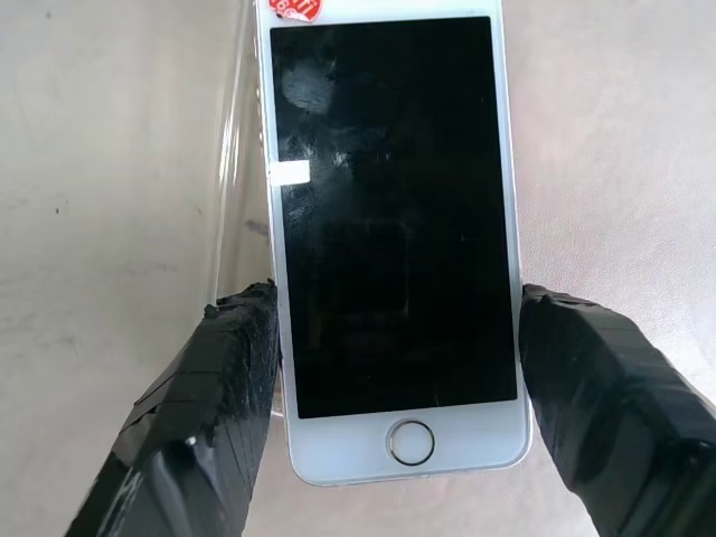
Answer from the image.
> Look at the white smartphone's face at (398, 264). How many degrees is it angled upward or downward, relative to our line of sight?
0°
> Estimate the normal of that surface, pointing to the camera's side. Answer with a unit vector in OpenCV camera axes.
(0.03, 0.00, -1.00)
